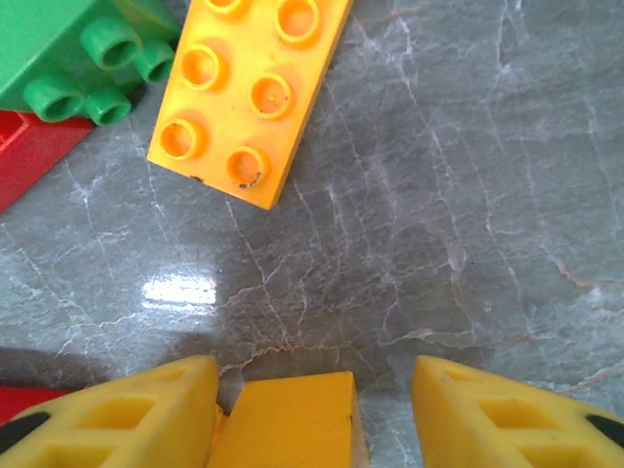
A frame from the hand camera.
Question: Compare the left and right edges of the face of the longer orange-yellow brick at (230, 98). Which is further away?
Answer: Left

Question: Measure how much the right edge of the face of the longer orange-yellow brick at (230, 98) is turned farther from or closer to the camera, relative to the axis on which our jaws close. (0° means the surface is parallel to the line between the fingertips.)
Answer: Closer by 6°

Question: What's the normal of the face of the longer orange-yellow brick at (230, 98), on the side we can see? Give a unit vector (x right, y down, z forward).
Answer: x=-0.11, y=0.25, z=-0.96

